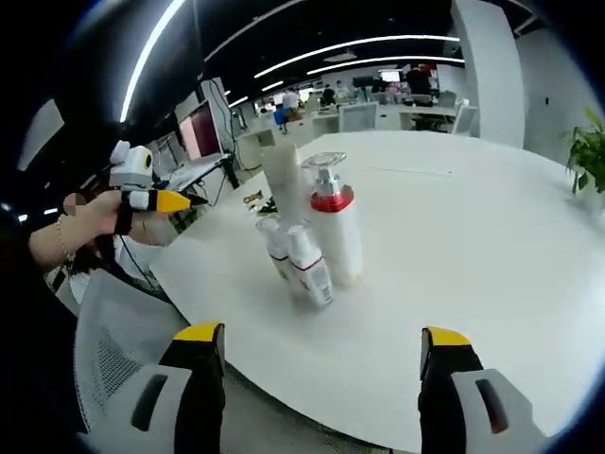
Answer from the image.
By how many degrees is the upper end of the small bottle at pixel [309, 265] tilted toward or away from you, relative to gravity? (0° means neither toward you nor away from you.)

away by 6 deg

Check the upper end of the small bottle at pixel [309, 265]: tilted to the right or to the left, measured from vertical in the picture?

left

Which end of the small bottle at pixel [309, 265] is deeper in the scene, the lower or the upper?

lower

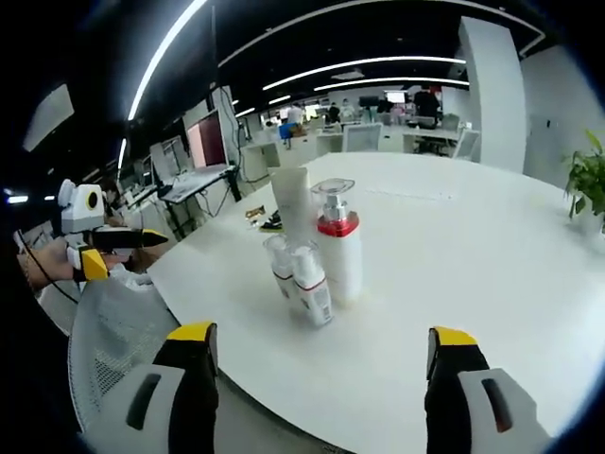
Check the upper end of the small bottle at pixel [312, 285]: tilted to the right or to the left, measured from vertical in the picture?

left

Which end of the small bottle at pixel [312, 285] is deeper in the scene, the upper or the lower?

lower

